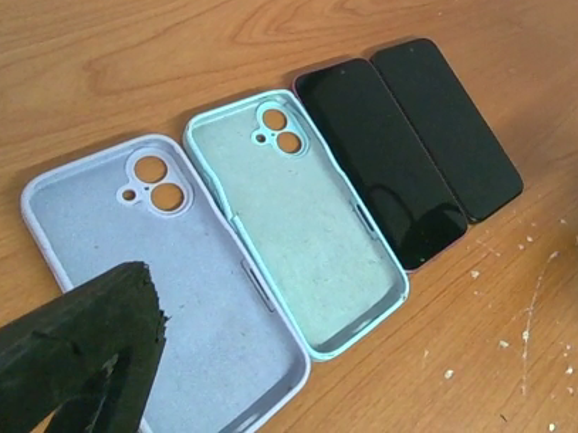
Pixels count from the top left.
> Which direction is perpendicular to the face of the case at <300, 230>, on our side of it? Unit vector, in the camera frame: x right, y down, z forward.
(0.33, -0.33, -0.88)
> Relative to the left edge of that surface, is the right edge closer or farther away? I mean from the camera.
farther away
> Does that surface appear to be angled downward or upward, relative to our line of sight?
up
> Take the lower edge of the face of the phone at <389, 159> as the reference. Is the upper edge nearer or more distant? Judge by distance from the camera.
more distant
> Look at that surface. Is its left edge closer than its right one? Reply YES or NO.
YES
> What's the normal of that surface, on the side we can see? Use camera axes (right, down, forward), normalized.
(0.35, -0.32, -0.88)
